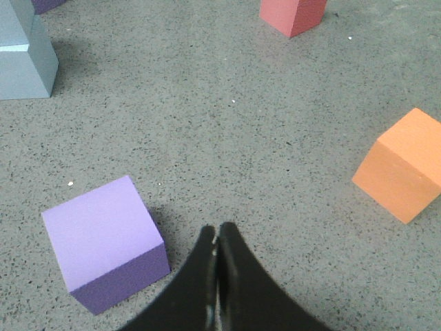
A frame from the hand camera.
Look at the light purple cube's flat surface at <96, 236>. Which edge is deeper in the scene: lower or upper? upper
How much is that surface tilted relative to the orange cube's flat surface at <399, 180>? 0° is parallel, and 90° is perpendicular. 89 deg
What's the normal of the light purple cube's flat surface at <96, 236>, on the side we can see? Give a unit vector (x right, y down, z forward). (0.06, -0.56, -0.82)
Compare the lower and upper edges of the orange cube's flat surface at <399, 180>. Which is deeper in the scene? lower
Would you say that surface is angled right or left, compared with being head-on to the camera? left
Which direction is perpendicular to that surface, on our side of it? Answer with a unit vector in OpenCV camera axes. (-0.76, 0.50, -0.41)
